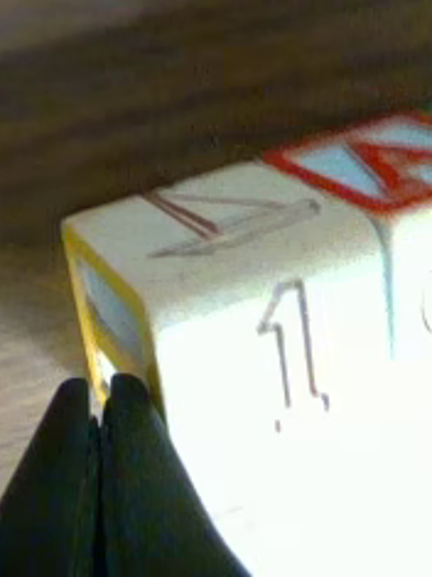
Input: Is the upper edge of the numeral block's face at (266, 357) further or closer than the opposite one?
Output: closer
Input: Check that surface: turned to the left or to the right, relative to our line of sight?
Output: to the right
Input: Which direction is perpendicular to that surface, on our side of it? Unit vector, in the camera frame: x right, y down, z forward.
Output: (0.43, 0.36, -0.83)
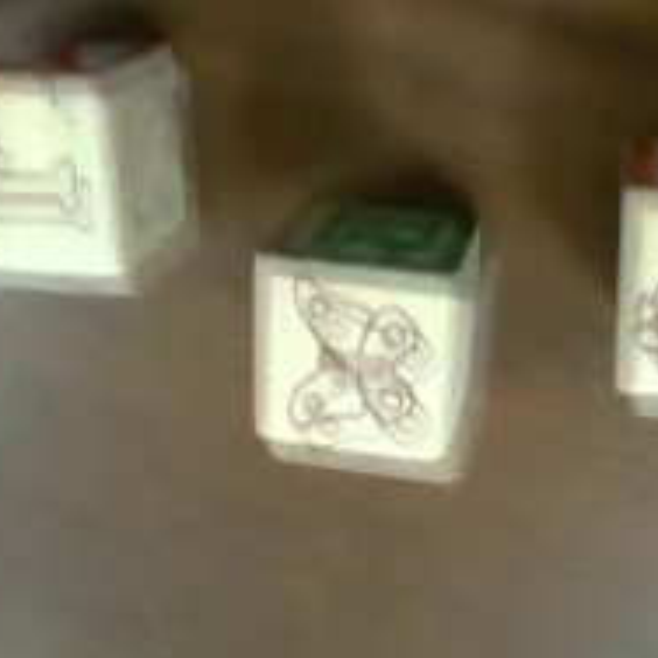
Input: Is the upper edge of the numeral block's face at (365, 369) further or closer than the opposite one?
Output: closer
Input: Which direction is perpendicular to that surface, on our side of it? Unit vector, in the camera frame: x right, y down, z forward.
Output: (-0.24, 0.42, -0.87)
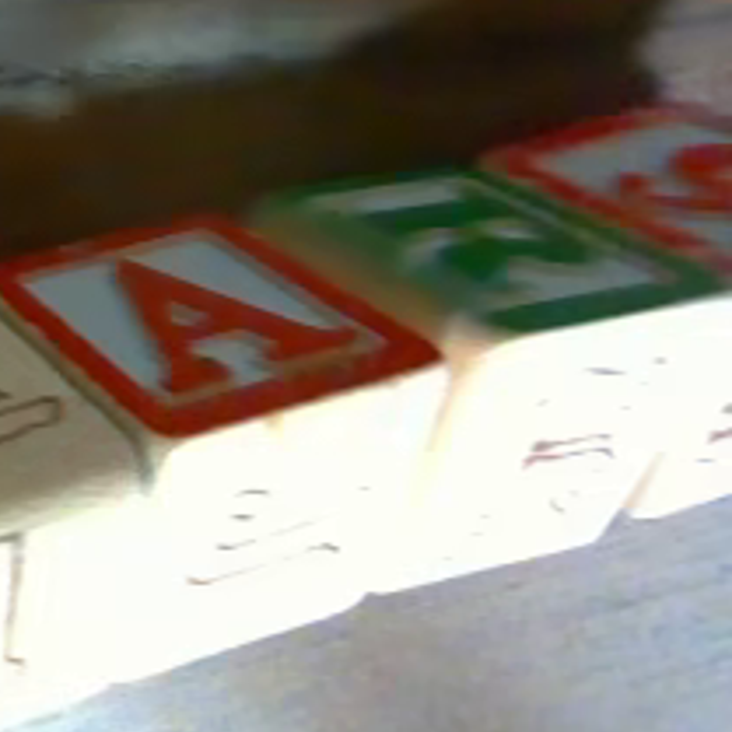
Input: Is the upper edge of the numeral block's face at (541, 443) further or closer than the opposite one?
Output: closer
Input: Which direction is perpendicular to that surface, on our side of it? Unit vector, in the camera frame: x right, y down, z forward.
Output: (0.63, 0.55, -0.55)
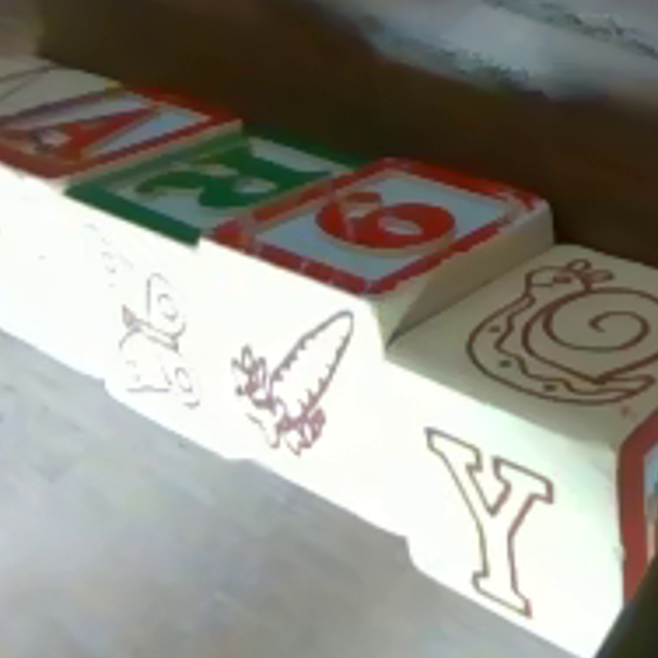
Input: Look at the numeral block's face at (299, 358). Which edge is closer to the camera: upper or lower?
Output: the upper edge
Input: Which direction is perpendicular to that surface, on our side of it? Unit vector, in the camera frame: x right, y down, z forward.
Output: (-0.76, 0.37, -0.54)
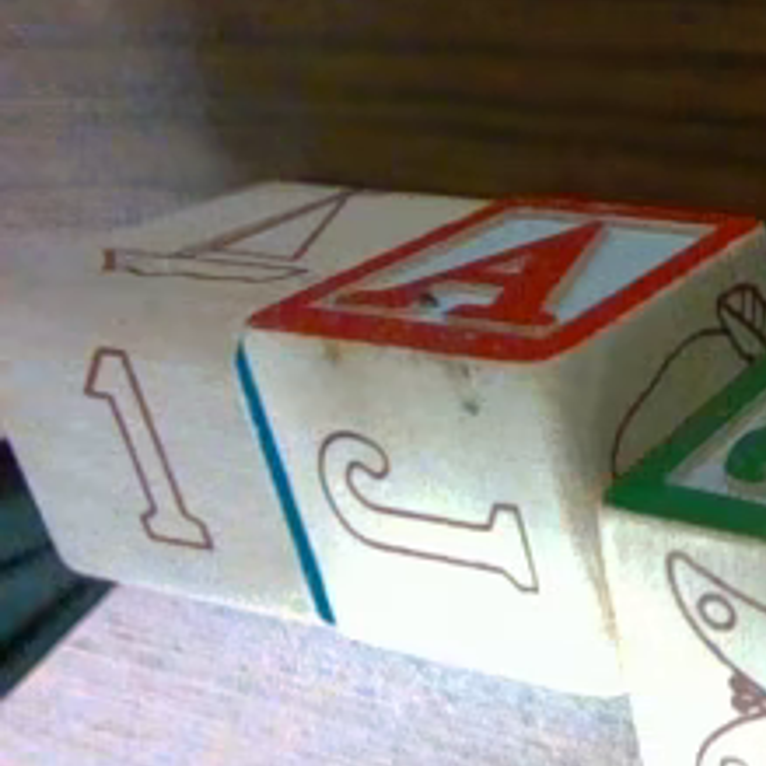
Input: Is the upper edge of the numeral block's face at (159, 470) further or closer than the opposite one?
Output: closer
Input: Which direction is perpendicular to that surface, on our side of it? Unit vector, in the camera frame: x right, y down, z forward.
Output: (-0.70, 0.45, -0.55)
